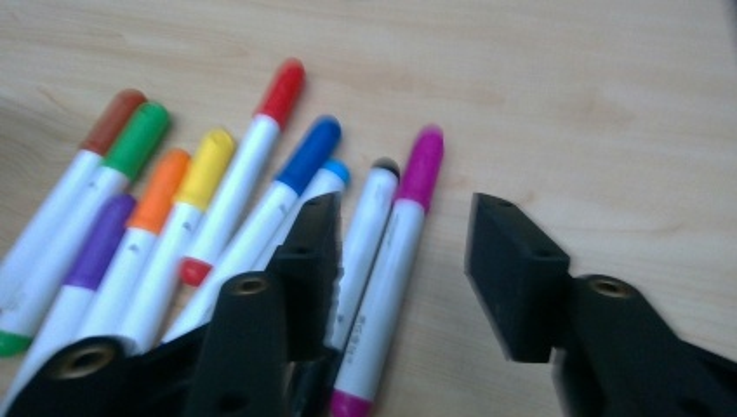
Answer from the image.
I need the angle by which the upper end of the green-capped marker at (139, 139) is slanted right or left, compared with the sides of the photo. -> right by 33 deg
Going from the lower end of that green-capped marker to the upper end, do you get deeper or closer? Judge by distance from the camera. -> deeper
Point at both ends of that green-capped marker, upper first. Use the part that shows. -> (161, 105) and (115, 174)
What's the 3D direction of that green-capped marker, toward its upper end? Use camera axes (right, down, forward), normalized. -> (0.23, -0.86, 0.46)
